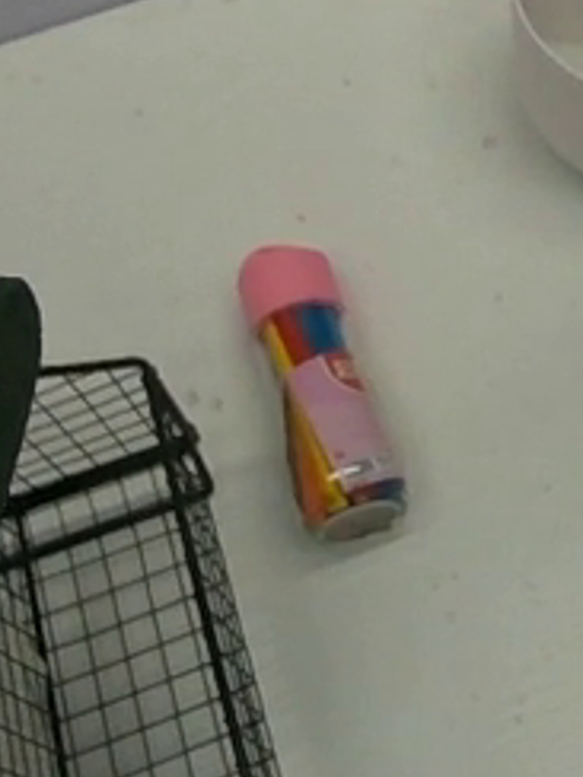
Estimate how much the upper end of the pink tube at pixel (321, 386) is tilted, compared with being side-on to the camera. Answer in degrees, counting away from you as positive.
29
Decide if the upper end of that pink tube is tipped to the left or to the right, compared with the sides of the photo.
Left.
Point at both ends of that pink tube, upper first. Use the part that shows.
(274, 243) and (371, 534)
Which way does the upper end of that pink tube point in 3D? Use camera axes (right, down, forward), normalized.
[-0.27, -0.83, 0.48]
